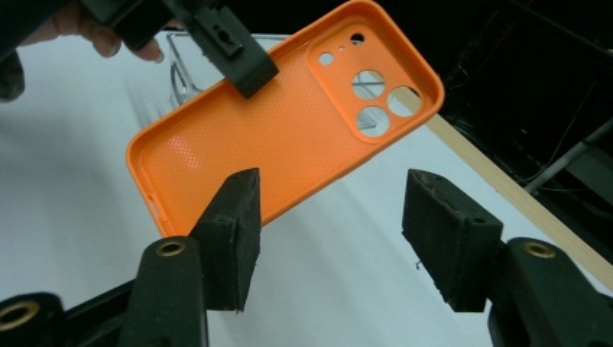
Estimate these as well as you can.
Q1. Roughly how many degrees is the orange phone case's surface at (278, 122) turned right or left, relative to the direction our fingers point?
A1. 5 degrees left.

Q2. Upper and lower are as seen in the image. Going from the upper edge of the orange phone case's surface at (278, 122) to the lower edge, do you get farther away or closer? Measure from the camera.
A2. Closer.

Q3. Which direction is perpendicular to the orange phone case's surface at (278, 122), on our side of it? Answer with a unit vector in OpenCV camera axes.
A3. (-0.06, -0.16, -0.99)

